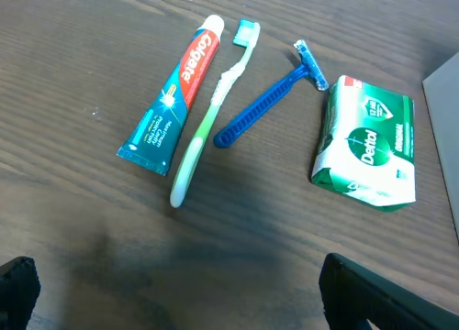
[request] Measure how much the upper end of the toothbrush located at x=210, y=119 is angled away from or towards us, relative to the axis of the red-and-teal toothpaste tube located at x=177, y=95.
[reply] Away from us by 7°
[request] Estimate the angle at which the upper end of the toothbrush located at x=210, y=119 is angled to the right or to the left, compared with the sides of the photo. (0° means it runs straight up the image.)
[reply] To the right by 27°
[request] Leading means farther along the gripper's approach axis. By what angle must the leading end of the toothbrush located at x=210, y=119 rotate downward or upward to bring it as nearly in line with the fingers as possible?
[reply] Turn it downward by 34°
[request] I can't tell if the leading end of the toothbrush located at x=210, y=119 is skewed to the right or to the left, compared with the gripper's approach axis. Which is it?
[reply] To the right
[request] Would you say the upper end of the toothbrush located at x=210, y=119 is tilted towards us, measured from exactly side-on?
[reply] Nope
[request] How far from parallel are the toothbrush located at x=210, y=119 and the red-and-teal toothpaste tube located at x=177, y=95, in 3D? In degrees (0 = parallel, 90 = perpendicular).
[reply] 8°
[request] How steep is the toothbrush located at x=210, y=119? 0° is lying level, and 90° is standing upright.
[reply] 1°
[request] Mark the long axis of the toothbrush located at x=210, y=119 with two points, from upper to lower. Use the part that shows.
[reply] x=258, y=23 and x=167, y=204
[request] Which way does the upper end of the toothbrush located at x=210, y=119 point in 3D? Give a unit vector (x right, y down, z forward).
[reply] x=0.33, y=-0.79, z=0.52
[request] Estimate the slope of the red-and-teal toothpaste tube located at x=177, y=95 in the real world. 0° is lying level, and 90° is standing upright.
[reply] 7°
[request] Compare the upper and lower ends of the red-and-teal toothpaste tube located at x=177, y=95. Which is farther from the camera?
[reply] The upper end
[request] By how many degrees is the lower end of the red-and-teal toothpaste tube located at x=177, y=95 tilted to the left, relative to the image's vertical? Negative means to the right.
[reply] 28
